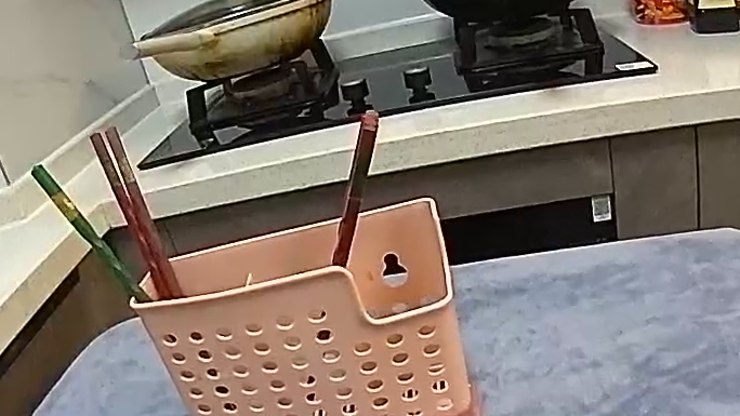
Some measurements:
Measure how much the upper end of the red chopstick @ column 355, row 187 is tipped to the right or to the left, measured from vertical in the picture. right by 12 degrees
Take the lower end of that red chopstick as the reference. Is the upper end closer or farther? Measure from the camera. closer
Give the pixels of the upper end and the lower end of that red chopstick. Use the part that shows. column 372, row 109 and column 338, row 266
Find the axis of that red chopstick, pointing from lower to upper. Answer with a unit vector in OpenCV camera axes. x=0.21, y=-0.91, z=-0.36
